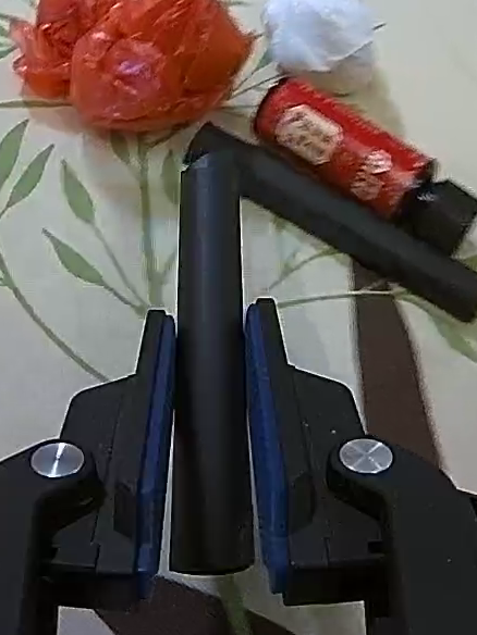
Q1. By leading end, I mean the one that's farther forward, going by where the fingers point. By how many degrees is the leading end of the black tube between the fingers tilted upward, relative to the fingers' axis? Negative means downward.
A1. 36

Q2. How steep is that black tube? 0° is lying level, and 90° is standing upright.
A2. 6 degrees.

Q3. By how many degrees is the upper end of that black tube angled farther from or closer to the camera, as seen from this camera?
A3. Farther from the camera by 24 degrees.

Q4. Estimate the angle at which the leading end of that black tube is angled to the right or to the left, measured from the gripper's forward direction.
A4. To the left by 1 degree.

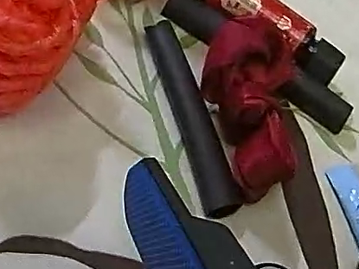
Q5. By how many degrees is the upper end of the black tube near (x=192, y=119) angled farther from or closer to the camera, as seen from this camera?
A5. Farther from the camera by 34 degrees.

